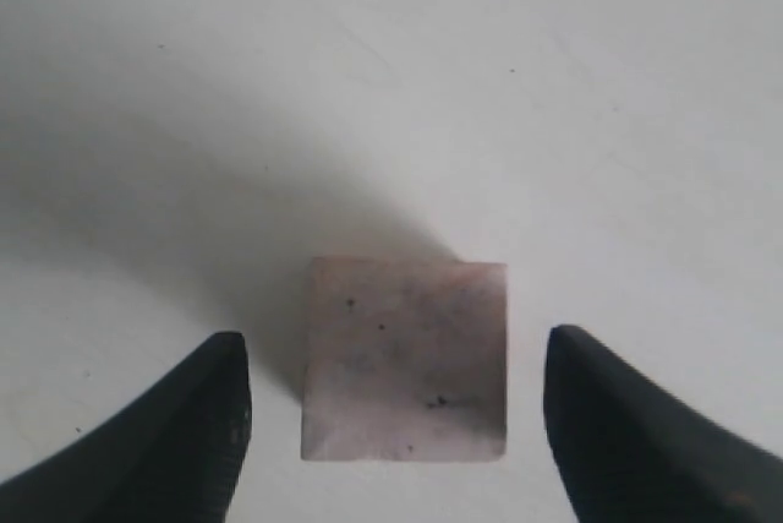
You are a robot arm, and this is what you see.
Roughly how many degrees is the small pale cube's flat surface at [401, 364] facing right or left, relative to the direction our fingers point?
Right by 1°

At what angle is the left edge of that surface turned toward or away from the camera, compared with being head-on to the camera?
Toward by 3°

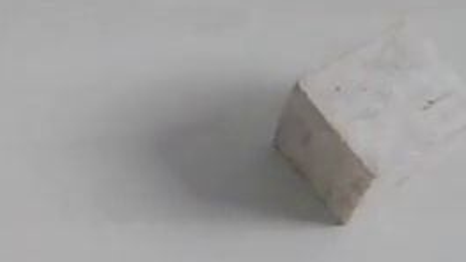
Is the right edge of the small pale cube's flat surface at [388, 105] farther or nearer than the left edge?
Farther

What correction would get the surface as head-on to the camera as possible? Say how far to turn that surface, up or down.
Turn it down by 29°

